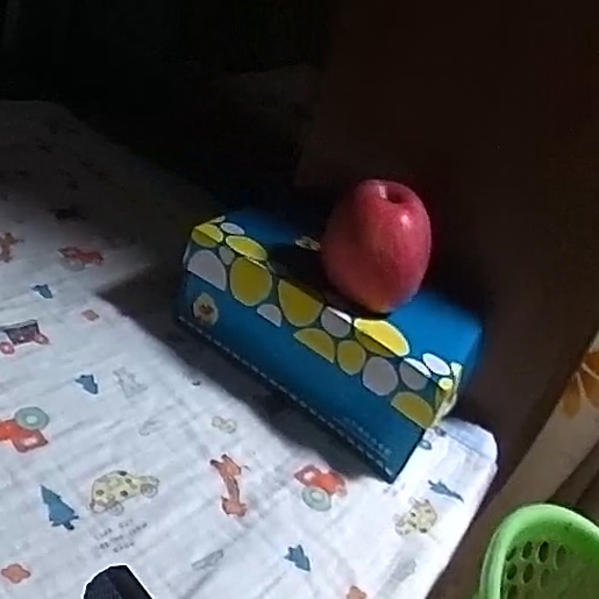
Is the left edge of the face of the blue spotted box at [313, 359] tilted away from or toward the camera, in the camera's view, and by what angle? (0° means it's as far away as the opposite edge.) away by 29°
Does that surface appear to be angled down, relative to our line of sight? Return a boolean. true
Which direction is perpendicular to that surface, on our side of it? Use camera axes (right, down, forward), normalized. [-0.45, 0.35, -0.82]
